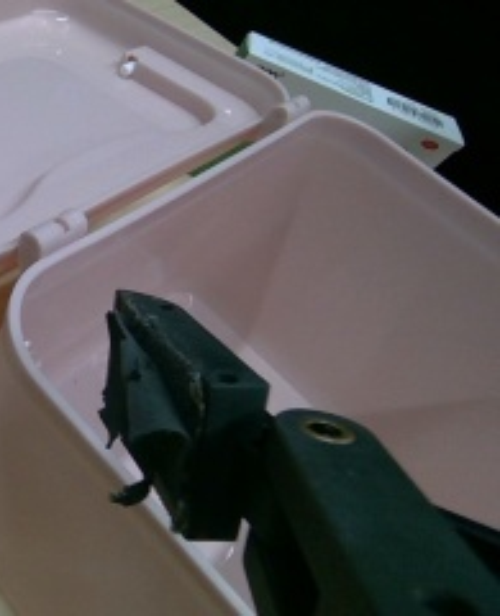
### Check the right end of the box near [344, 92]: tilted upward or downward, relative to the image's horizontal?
Down

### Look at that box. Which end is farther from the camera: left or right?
Right

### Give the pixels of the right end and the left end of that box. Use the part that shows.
[461, 145] and [241, 44]

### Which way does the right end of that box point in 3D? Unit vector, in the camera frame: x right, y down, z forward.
x=0.81, y=0.45, z=0.38

